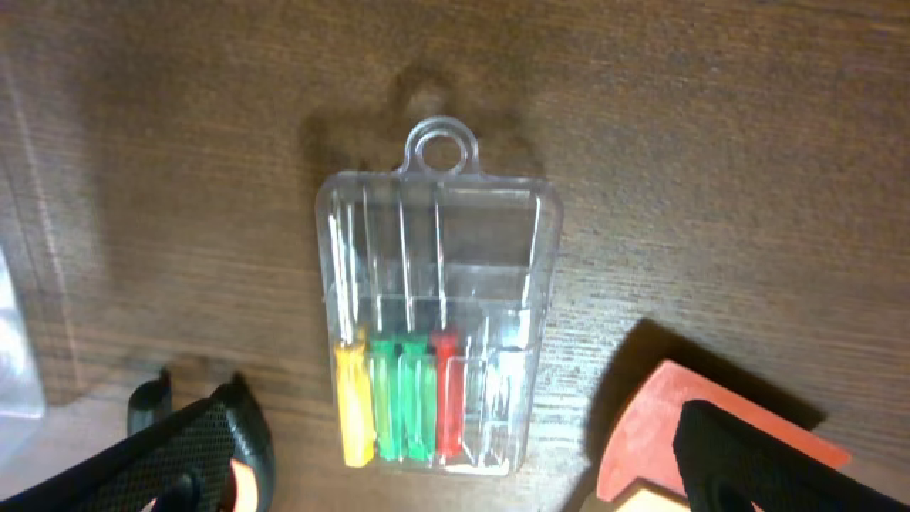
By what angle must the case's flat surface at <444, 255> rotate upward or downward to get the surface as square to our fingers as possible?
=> Turn it downward by 1 deg
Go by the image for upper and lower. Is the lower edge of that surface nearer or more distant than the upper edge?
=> More distant
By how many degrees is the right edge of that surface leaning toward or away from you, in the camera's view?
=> 0 deg
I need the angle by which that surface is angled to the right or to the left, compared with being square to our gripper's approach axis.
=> To the right by 1 deg
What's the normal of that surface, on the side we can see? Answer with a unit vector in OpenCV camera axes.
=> [0.01, 0.40, -0.92]
